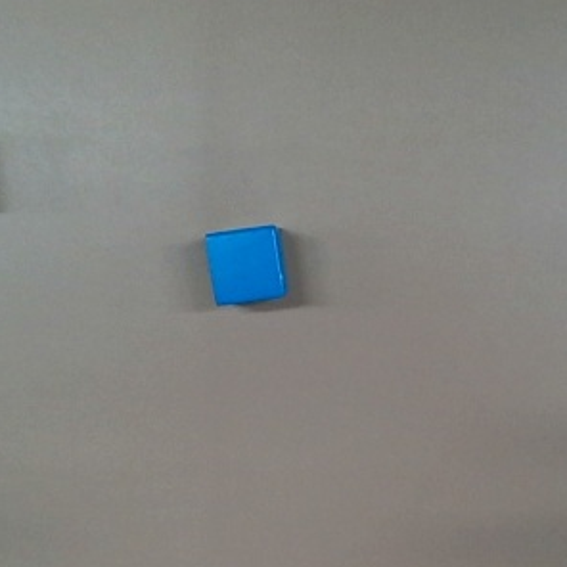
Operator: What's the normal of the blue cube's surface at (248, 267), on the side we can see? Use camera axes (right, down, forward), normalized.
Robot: x=-0.11, y=0.03, z=-0.99
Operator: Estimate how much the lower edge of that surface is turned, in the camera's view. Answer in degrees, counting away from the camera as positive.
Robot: 1
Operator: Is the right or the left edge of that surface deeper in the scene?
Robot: left
